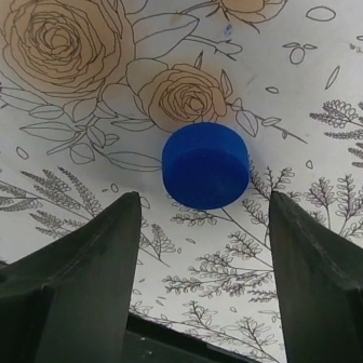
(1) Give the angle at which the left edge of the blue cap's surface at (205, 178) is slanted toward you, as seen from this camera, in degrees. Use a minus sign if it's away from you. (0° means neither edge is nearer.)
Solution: 4
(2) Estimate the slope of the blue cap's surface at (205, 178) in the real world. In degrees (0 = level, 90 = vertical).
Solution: 6°.
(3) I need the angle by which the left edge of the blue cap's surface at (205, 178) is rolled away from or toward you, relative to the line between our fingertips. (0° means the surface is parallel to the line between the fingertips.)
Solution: 3° toward.
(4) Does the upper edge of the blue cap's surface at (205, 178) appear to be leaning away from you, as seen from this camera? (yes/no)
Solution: No.
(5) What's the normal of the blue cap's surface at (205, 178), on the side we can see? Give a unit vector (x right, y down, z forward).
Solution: (0.00, 0.61, -0.80)
